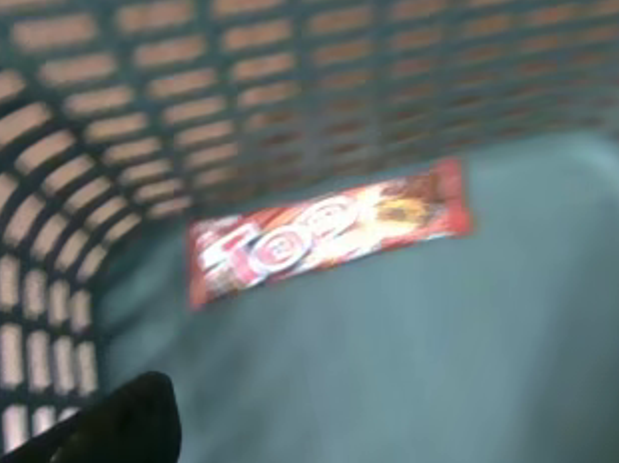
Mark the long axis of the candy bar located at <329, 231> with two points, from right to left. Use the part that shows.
<467, 192> and <181, 271>

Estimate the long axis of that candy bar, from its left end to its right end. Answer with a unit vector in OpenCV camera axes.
[0.96, -0.26, 0.03]

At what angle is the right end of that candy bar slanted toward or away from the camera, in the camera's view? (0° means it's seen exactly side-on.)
away from the camera by 4 degrees

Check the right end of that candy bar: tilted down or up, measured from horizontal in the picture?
up

